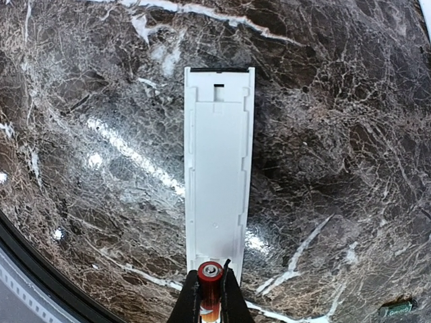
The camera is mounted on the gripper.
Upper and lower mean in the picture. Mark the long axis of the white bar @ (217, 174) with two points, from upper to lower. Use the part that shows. (221, 66) and (212, 281)
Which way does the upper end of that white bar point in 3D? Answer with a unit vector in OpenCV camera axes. [0.04, -0.97, -0.23]
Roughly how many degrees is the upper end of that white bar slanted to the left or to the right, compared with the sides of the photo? 3 deg right.
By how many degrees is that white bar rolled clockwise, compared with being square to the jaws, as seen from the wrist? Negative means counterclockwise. 2
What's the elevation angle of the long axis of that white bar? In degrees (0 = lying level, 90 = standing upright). 1 deg.
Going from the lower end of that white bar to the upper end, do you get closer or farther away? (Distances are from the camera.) Closer.
